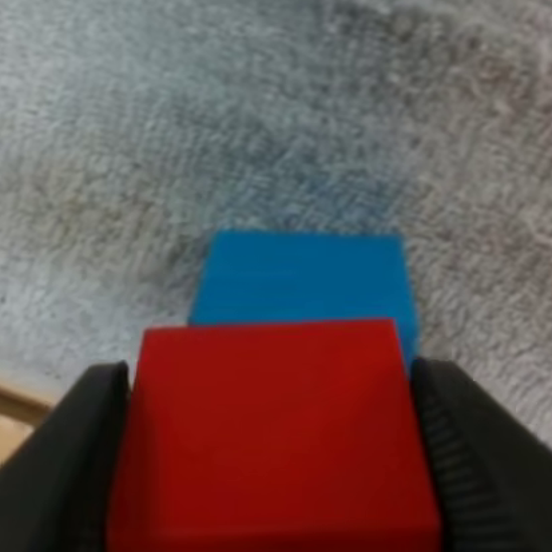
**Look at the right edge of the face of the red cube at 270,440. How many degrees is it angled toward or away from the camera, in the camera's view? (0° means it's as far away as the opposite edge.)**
Away from the camera by 1 degree.

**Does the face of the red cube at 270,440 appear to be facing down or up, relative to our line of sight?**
Up.

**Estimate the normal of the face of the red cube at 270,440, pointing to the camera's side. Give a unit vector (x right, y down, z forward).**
(0.02, -0.73, -0.68)

